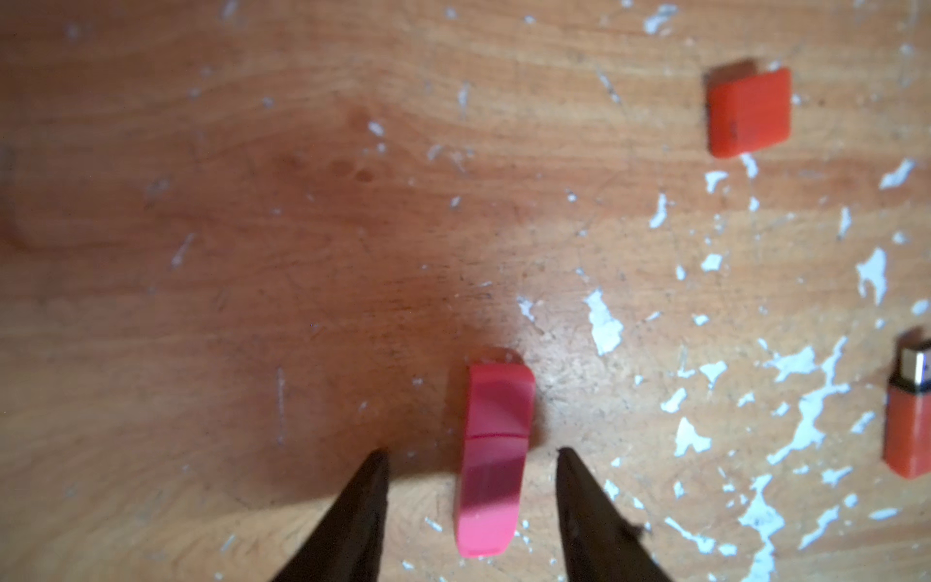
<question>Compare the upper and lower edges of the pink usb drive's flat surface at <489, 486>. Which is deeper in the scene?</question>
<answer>The lower edge.</answer>
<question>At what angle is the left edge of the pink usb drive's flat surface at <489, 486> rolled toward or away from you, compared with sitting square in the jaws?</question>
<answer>9° toward me.</answer>
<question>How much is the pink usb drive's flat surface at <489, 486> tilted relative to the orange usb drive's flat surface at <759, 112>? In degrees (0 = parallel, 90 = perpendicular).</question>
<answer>9°.</answer>
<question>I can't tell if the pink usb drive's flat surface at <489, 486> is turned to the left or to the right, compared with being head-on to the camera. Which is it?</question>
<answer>To the right.</answer>
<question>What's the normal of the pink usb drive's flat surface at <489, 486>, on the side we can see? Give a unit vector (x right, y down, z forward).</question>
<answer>(0.14, 0.30, -0.94)</answer>
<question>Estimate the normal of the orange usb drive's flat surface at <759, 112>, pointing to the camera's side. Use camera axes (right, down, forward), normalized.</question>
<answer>(-0.01, 0.28, -0.96)</answer>
